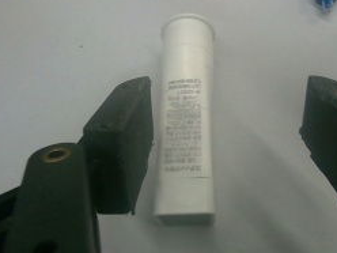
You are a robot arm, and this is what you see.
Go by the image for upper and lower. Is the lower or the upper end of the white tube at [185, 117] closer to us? the lower end
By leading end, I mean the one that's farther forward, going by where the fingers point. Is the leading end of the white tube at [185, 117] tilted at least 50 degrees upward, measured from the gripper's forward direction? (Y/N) N
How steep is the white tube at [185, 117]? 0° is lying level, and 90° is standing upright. 3 degrees
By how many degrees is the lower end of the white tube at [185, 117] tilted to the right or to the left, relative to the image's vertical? 0 degrees
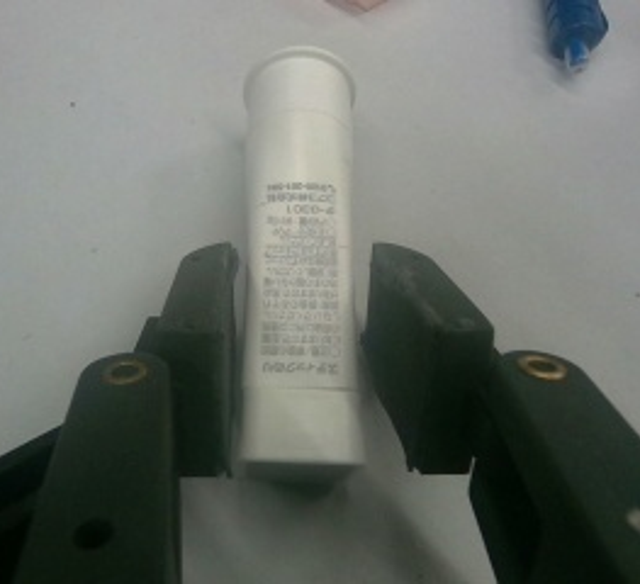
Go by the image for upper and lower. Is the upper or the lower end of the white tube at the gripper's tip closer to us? the lower end
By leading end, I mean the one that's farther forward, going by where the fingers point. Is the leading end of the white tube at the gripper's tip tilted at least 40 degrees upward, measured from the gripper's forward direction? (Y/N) Y
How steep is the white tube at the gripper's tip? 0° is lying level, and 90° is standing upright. 8 degrees
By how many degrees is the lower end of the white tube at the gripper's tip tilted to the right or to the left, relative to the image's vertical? 1 degree to the right
